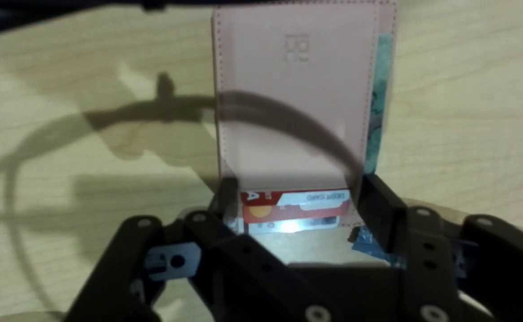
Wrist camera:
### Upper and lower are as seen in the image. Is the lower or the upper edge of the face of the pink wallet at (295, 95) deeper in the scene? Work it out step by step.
Normal (right, down, forward): [0.12, 0.34, -0.93]
Result: lower

